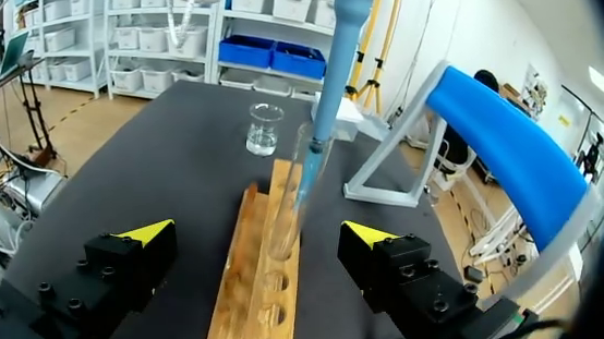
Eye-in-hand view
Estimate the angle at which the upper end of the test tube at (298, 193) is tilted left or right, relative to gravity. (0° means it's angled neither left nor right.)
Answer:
2 deg left
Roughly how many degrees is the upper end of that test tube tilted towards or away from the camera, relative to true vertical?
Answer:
2 deg away from the camera
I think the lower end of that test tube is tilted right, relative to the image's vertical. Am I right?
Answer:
No
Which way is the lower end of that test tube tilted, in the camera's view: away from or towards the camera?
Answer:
Away from the camera
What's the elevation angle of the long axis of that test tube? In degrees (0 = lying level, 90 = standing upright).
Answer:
87 deg
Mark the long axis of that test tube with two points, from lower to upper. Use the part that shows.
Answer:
(275, 260) and (317, 125)
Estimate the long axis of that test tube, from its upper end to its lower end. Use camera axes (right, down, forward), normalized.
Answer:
[-0.22, 0.79, 0.58]
